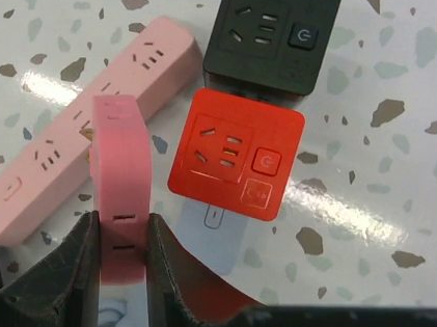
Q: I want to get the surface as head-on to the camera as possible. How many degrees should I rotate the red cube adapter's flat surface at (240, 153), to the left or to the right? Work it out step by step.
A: Normal (right, down, forward): x=0.00, y=-0.08, z=-1.00
Result: turn it left by 3 deg
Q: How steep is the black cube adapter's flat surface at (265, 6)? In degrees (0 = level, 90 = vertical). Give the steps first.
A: Normal (right, down, forward): x=0.00, y=-0.05, z=-1.00
Up: x=0.01, y=-0.06, z=-1.00
Result: 1 deg
